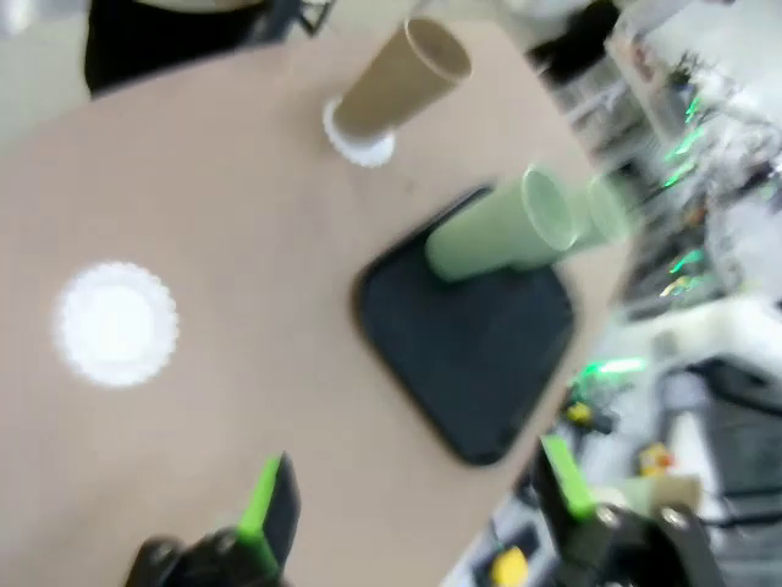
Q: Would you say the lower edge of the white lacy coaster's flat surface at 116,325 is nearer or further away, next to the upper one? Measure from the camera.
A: Nearer
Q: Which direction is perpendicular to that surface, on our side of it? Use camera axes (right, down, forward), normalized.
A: x=0.56, y=-0.27, z=-0.79
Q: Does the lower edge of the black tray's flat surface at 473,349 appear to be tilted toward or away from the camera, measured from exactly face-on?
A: Toward
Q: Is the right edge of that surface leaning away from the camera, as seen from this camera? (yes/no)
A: Yes
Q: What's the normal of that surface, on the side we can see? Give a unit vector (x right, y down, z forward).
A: x=0.56, y=-0.28, z=-0.78
